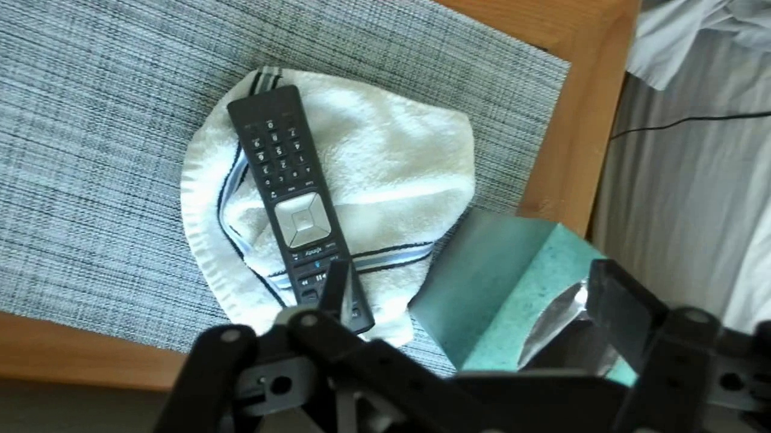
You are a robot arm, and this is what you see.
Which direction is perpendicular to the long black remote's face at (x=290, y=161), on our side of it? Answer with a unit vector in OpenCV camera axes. (0.13, 0.17, -0.98)
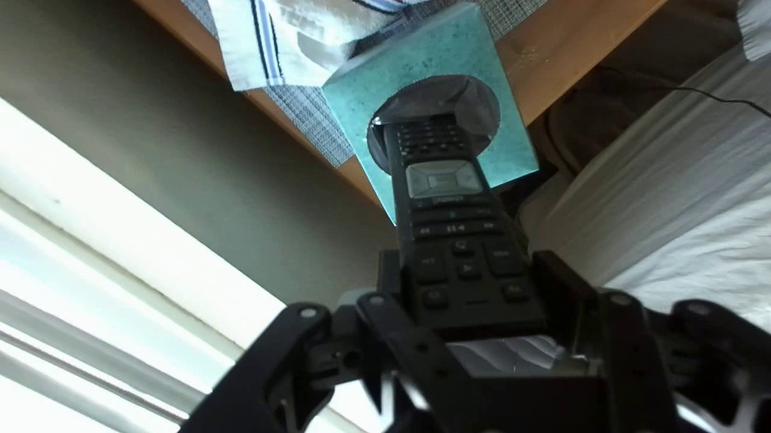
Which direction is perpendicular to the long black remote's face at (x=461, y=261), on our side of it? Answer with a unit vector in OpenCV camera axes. (-0.04, -0.80, -0.59)
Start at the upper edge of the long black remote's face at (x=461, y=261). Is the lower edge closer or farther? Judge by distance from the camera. closer
